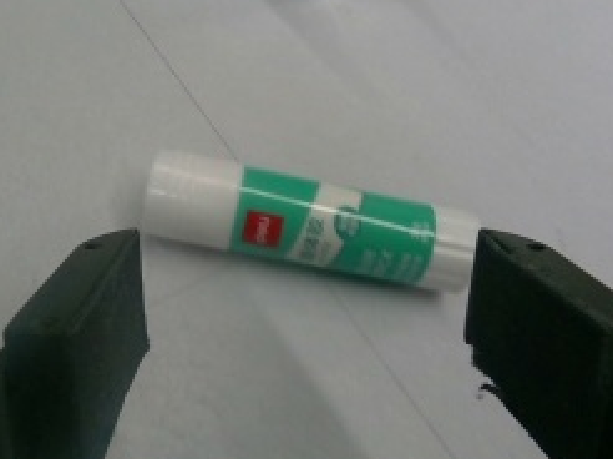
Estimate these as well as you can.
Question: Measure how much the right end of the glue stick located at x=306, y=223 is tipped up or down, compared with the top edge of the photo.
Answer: down by 12 deg

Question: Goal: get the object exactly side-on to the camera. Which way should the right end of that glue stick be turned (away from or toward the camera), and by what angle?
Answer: turn it toward the camera by 7 deg

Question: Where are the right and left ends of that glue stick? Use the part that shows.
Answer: x=472, y=260 and x=148, y=188

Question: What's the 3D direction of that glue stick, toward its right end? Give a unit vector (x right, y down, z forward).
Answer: [0.97, 0.21, 0.12]

